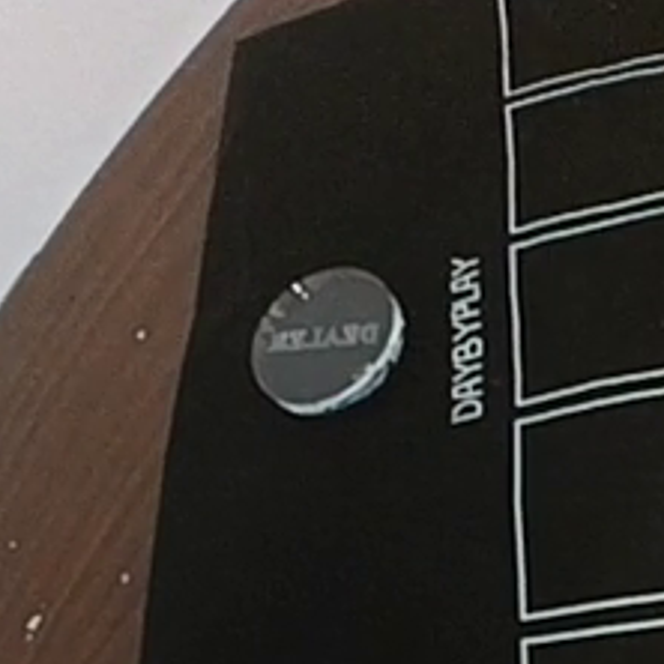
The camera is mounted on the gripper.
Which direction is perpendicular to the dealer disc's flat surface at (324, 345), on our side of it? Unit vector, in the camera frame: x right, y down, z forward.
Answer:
x=-0.42, y=-0.49, z=-0.76
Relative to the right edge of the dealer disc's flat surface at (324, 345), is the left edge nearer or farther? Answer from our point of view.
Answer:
farther
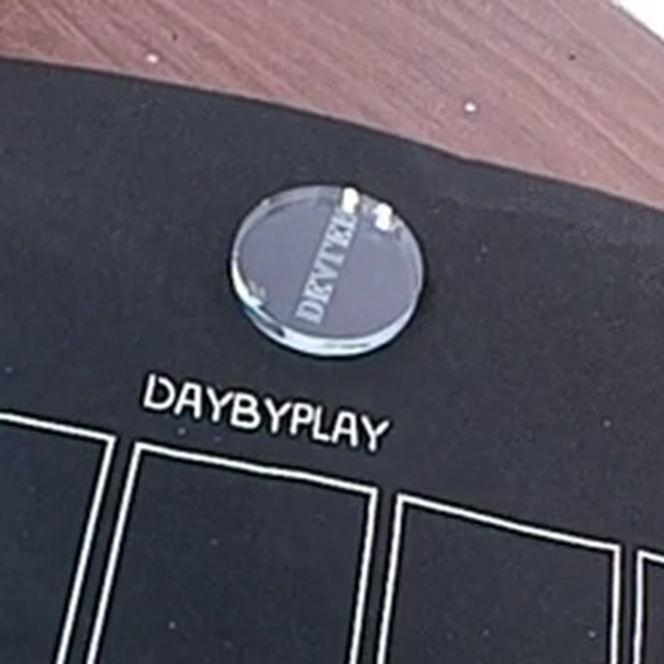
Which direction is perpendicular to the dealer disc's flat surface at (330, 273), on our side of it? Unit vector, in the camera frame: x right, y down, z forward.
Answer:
x=0.13, y=-0.48, z=-0.87
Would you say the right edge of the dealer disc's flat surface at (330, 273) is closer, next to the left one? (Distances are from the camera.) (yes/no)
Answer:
no
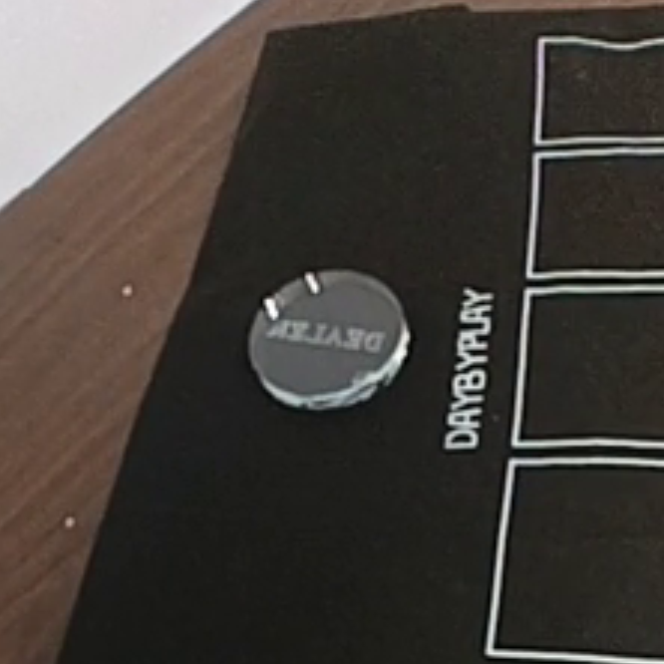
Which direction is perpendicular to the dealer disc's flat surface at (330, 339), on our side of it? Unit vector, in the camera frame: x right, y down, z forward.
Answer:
x=-0.22, y=-0.58, z=-0.78
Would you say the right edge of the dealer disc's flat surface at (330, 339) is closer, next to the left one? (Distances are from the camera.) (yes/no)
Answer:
yes
